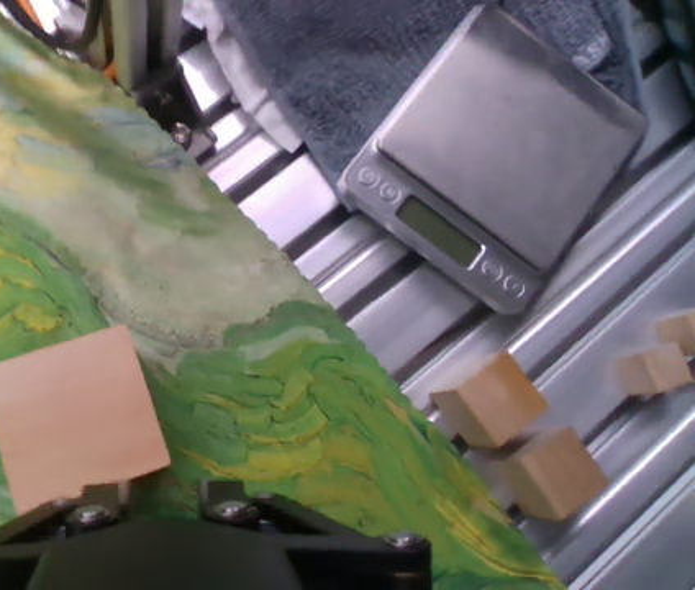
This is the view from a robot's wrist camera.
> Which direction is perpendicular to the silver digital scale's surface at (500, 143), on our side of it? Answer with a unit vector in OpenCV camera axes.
[0.28, -0.17, -0.95]
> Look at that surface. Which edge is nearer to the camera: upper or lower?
Lower.
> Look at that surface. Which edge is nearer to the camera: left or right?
Left.
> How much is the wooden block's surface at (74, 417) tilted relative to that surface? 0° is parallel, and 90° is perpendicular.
2°.
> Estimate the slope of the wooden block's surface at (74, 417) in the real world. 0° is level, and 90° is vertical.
1°.
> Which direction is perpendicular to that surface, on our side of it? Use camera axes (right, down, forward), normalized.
[0.28, -0.21, -0.94]
